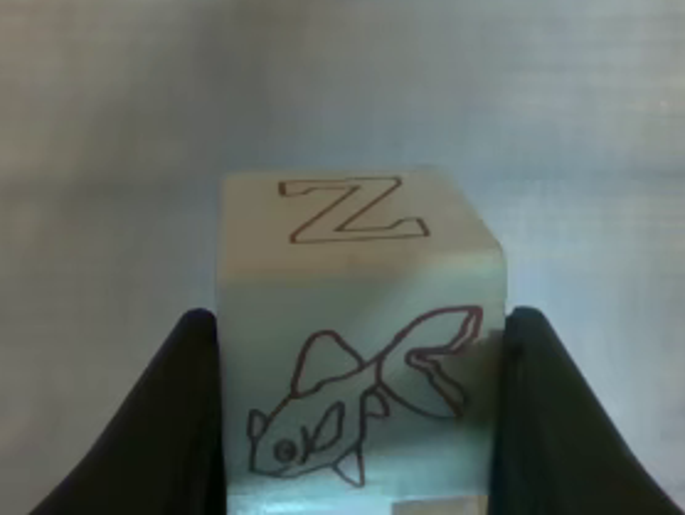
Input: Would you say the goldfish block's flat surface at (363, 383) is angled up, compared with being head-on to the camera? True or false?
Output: False
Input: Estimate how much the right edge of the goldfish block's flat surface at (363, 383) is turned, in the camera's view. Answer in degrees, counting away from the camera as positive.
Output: 7
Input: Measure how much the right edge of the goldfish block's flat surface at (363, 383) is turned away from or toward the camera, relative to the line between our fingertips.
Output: Away by 5°
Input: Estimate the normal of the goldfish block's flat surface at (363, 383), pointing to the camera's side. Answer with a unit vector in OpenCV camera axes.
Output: (0.08, 0.43, -0.90)
